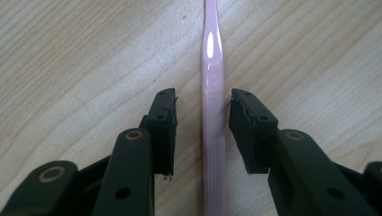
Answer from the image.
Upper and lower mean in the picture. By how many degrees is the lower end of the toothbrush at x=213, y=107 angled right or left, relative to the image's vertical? 1° right
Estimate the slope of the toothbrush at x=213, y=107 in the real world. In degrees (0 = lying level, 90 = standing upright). 1°
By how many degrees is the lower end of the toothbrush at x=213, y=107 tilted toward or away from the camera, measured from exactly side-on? 5° away
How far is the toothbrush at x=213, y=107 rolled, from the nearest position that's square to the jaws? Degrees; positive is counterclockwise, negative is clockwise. 2
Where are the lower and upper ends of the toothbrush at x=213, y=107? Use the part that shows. x=215, y=215 and x=210, y=0
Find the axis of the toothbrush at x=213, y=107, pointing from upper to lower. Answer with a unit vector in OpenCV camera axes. x=0.03, y=1.00, z=0.07
